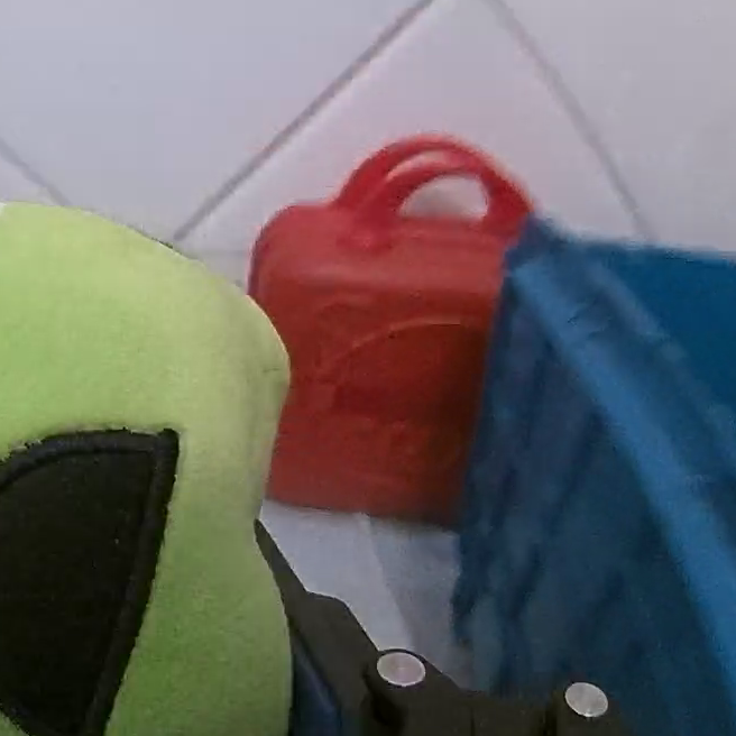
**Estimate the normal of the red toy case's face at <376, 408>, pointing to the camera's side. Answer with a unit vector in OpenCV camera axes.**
x=0.01, y=0.52, z=-0.85

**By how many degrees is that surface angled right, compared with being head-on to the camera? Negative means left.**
1

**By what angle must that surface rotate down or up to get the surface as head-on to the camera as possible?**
turn it 35° up

